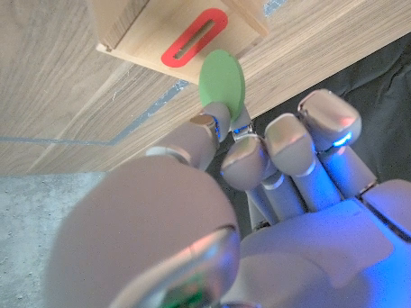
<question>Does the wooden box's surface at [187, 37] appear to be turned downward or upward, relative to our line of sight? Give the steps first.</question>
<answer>Normal (right, down, forward): x=0.23, y=0.93, z=-0.27
Result: downward</answer>
